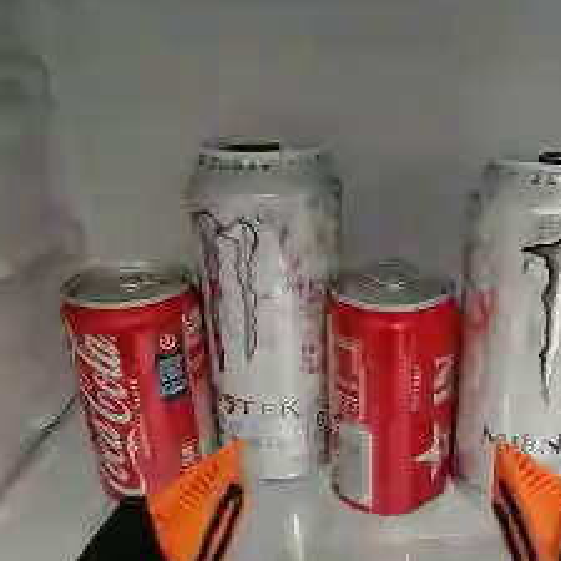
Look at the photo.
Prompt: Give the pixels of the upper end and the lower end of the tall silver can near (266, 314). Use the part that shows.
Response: (253, 142) and (279, 477)

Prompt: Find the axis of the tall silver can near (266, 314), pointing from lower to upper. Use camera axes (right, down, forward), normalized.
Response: x=-0.05, y=-0.95, z=-0.32

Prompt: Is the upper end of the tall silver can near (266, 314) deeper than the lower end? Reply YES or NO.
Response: NO

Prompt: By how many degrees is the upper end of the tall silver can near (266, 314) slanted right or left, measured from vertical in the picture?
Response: 5 deg left.

